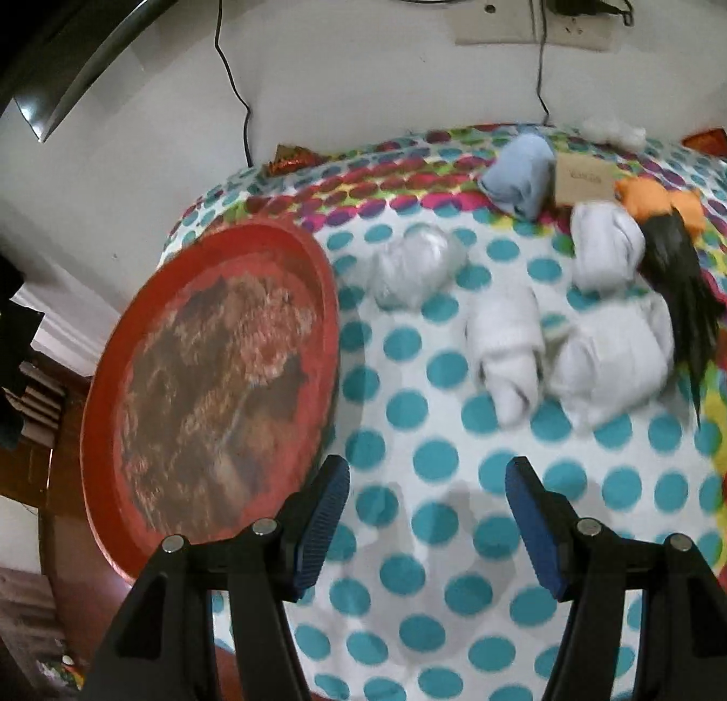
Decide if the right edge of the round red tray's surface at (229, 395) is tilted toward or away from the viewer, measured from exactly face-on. toward the viewer
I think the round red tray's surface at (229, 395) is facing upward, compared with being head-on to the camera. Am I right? yes
